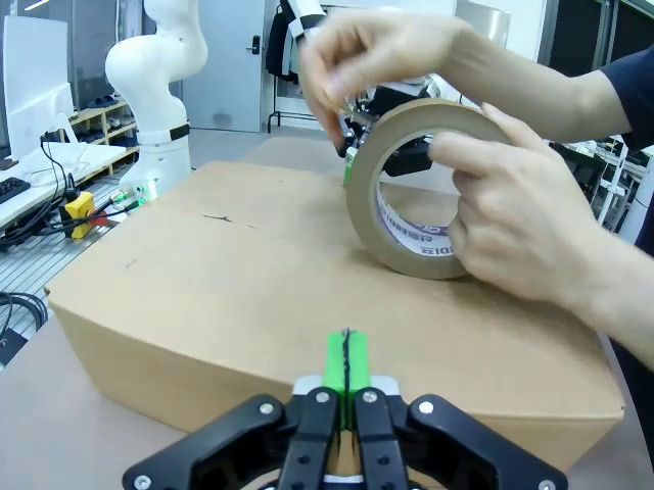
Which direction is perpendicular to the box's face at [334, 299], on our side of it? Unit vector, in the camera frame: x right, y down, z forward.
x=0.08, y=-0.84, z=-0.54
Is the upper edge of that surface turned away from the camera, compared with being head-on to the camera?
Yes
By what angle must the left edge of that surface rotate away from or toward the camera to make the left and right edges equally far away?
Turn it 8° away from the camera
